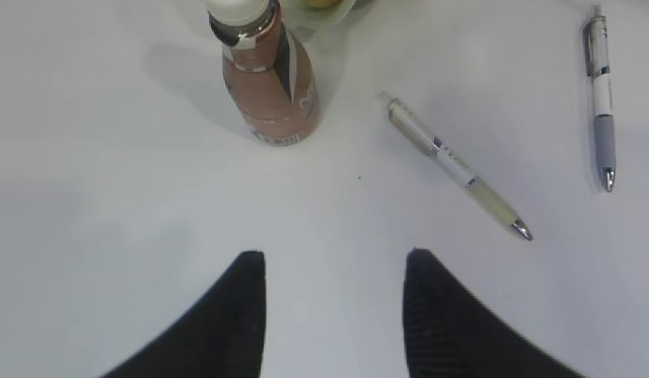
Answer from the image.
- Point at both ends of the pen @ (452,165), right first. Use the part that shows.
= (532,239) and (379,96)
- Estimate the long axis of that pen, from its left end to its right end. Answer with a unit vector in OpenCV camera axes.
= x=0.66, y=0.71, z=-0.25
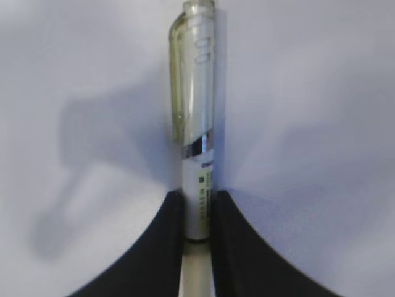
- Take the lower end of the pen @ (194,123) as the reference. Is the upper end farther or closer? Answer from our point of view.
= Closer
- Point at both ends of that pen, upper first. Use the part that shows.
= (189,0) and (198,242)
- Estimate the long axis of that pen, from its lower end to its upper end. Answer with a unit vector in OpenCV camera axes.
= x=-0.04, y=-0.98, z=-0.20
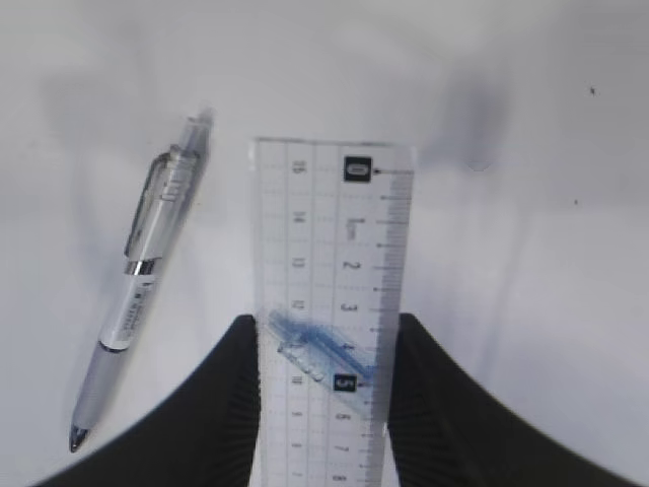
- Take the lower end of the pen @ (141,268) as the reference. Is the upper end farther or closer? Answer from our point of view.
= Closer
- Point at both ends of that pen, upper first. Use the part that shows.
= (200,108) and (73,452)
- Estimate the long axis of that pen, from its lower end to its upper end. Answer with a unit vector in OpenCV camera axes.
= x=0.40, y=-0.88, z=-0.25
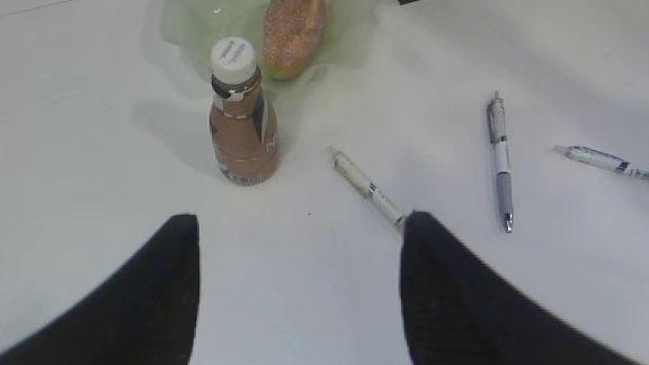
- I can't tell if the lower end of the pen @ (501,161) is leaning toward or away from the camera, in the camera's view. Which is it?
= Toward
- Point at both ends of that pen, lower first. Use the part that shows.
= (509,232) and (494,92)
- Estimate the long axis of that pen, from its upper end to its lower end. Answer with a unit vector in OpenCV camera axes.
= x=-0.08, y=0.90, z=-0.42
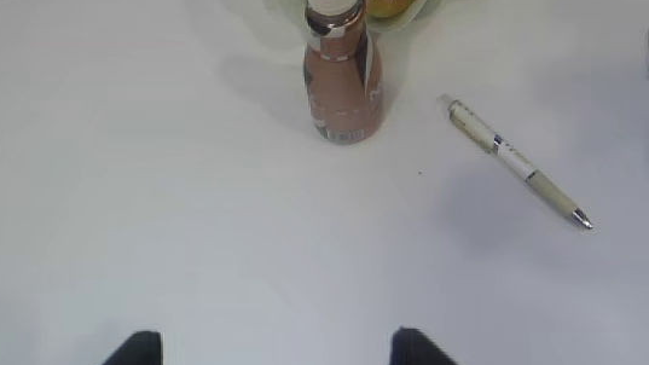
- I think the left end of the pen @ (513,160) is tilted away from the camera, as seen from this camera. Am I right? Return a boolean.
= True
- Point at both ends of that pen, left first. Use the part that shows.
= (440,97) and (592,228)
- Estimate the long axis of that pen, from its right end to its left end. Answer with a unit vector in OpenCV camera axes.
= x=-0.63, y=-0.68, z=0.38
